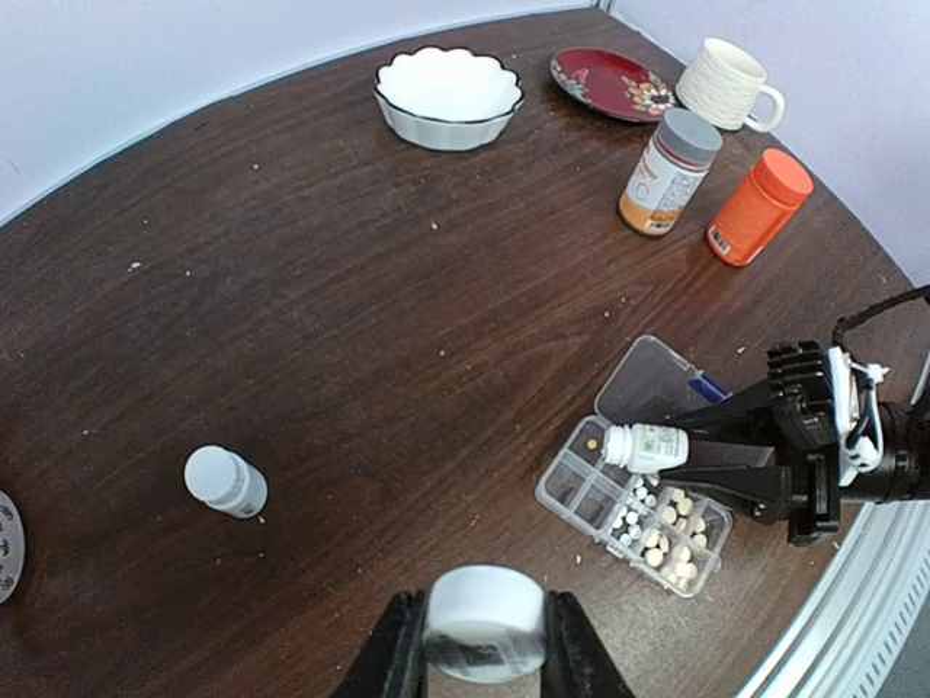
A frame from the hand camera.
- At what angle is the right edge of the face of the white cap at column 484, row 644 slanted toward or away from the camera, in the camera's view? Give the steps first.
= Normal (right, down, forward): [-0.12, 0.34, -0.93]
Result: Toward by 9 deg
